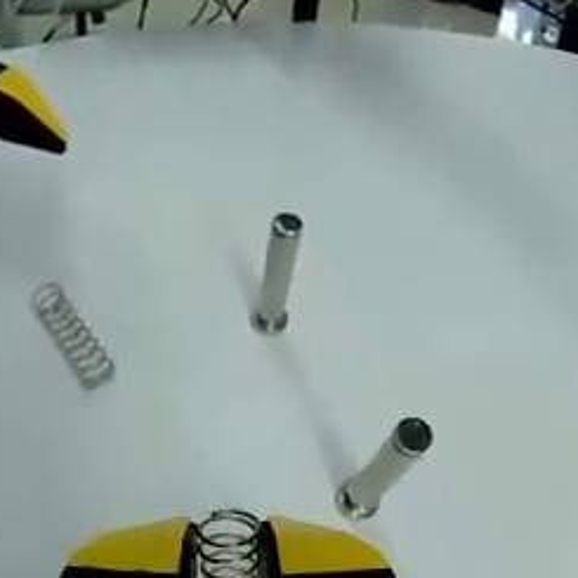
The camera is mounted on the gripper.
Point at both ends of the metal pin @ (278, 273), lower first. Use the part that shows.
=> (266, 333) and (289, 213)
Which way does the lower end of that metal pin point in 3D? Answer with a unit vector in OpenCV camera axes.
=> [-0.15, 0.66, 0.74]
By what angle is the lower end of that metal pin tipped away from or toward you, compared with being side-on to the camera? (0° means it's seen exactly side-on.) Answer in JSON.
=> {"direction": "away", "degrees": 47}
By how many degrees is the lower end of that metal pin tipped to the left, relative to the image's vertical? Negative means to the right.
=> 11
